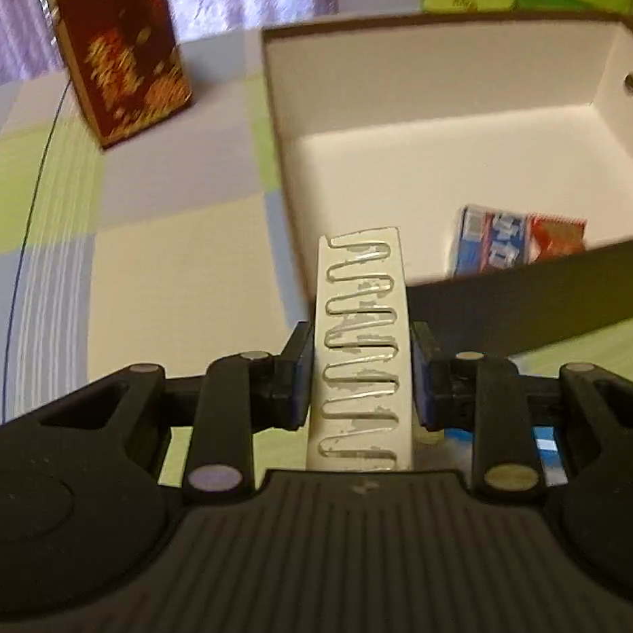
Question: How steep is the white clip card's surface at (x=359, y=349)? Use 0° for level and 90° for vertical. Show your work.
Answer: Normal (right, down, forward): x=-0.14, y=-0.57, z=-0.81
Up: x=-0.04, y=-0.48, z=-0.88
Result: 8°.

